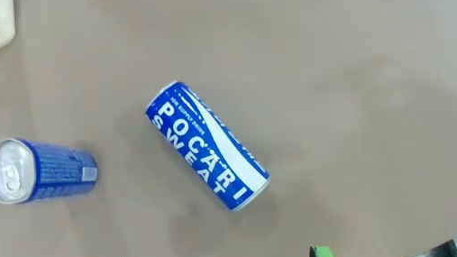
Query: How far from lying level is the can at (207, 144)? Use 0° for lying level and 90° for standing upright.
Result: 0 degrees.
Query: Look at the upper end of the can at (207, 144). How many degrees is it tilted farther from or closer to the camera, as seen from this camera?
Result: Farther from the camera by 5 degrees.
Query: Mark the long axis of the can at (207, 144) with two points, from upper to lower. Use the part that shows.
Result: (160, 91) and (253, 198)
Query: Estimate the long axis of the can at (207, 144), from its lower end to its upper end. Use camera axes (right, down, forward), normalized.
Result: (-0.66, -0.75, 0.08)
